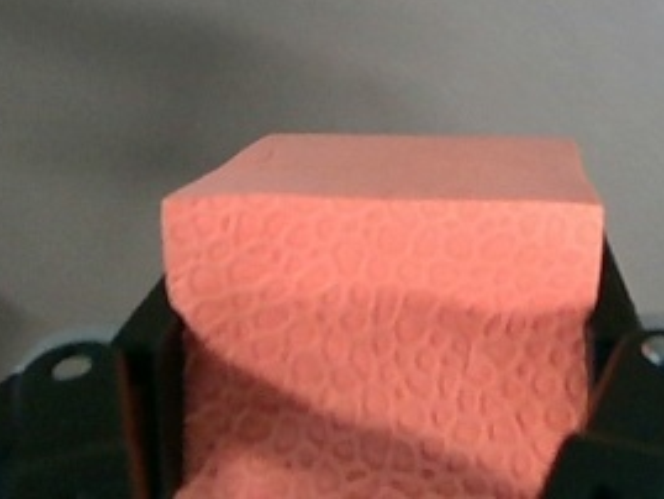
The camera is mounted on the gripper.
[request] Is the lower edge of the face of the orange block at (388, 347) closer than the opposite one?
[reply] no
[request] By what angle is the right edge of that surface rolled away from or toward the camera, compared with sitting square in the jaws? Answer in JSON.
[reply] {"direction": "toward", "degrees": 2}
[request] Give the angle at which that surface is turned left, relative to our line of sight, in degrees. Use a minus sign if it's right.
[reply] 6
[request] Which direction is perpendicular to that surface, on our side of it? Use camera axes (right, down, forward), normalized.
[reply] x=-0.16, y=0.25, z=-0.96
